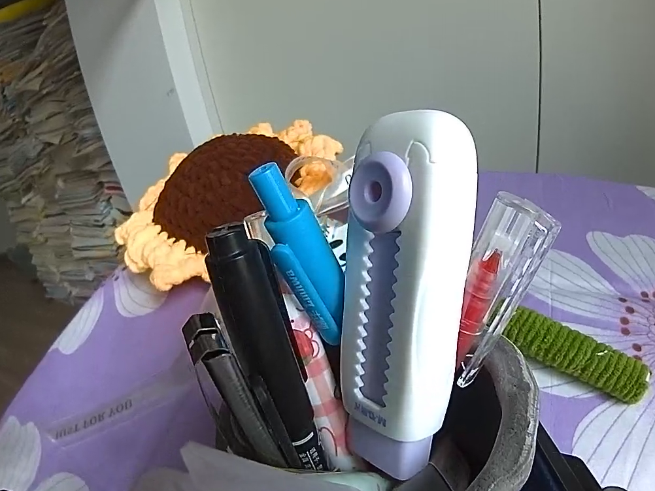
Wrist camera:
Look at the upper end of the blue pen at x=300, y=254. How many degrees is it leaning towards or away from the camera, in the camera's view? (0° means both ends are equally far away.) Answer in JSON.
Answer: {"direction": "towards", "degrees": 11}
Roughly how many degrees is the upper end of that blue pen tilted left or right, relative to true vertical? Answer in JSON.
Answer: {"direction": "left", "degrees": 8}
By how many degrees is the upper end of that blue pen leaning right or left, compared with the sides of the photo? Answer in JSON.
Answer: {"direction": "left", "degrees": 24}
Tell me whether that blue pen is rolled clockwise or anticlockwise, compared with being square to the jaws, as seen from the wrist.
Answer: anticlockwise
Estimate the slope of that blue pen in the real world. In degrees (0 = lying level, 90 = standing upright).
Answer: 67°
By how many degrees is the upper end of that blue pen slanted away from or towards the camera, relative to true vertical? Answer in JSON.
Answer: {"direction": "away", "degrees": 22}
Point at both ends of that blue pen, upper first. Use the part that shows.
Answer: x=263, y=165 and x=340, y=342
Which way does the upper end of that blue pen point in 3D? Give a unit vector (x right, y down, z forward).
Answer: [-0.38, -0.90, -0.19]
